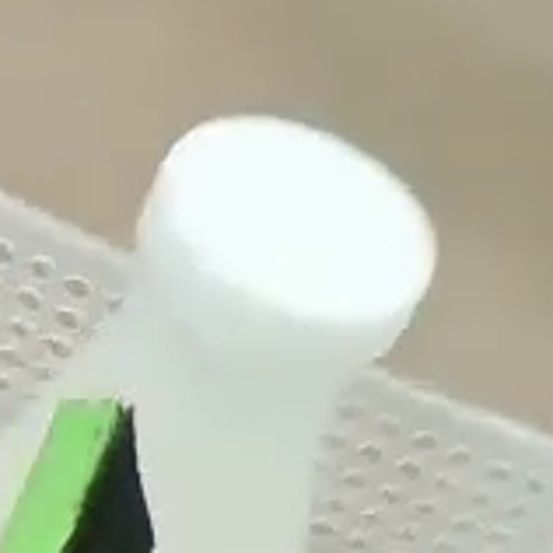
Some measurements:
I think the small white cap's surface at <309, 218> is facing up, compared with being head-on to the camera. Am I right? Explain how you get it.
Normal (right, down, forward): (0.33, -0.54, -0.78)
Result: Yes
